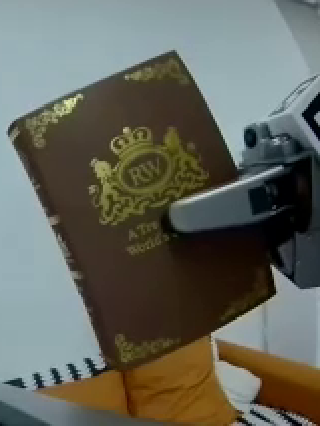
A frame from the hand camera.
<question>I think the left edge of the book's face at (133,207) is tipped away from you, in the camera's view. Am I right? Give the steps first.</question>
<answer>Normal (right, down, forward): [0.42, 0.00, -0.91]
Result: No.</answer>
